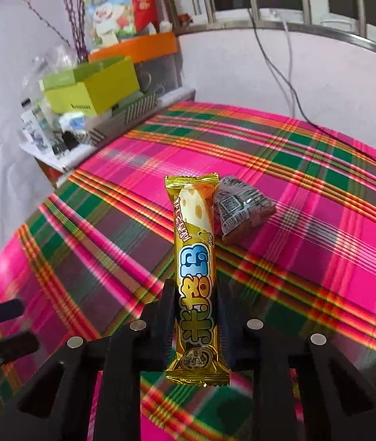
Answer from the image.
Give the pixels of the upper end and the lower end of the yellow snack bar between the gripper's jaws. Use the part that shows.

(192,174) and (198,387)

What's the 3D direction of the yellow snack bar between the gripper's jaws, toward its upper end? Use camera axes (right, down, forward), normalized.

[-0.02, -0.94, 0.34]

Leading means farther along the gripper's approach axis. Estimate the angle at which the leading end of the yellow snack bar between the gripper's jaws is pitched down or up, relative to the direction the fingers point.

Up by 58°.

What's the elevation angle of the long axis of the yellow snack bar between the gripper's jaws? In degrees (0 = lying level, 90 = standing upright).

20°.

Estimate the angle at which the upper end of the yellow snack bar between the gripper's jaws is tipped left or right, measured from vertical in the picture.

Left by 2°.

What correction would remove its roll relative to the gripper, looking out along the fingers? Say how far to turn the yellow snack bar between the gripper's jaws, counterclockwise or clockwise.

Turn it clockwise by 2°.

